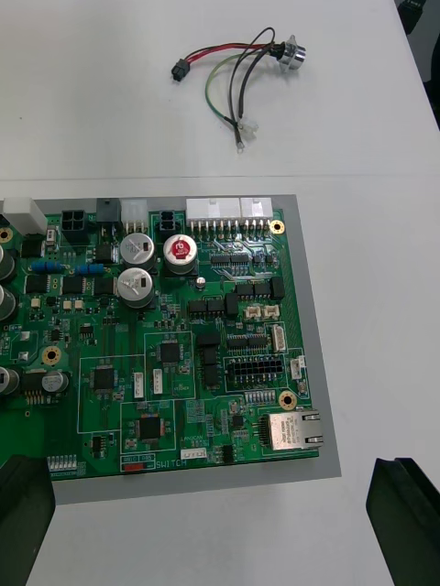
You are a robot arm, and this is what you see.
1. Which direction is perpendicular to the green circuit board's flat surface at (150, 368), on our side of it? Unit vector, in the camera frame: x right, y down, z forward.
(0.08, -0.30, -0.95)
